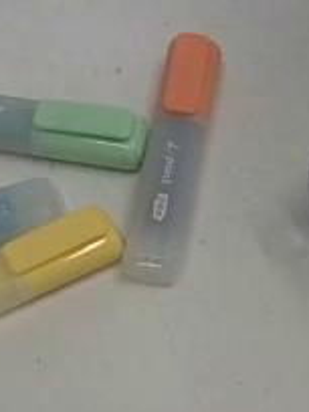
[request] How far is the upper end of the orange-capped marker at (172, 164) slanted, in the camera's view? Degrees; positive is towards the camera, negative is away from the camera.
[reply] -36
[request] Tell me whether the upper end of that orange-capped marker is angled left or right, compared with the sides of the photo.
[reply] Right
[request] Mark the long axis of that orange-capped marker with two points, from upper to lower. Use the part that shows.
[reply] (196, 33) and (150, 283)
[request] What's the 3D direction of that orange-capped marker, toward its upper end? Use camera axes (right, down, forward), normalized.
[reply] (0.17, -0.82, 0.54)
